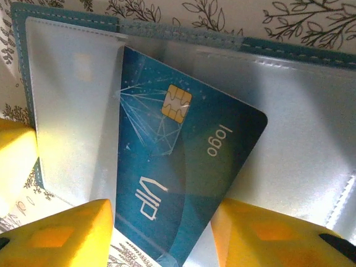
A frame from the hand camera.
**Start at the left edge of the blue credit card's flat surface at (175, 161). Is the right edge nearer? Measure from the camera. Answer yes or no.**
yes

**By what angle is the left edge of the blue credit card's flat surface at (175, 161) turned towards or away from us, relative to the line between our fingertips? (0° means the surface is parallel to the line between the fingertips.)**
away by 31°

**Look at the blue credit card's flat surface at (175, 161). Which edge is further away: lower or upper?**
lower

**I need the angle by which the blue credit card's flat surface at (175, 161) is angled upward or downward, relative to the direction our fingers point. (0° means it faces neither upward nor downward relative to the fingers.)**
up by 6°

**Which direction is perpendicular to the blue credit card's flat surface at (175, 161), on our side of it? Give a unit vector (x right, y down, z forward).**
(-0.46, 0.34, -0.82)

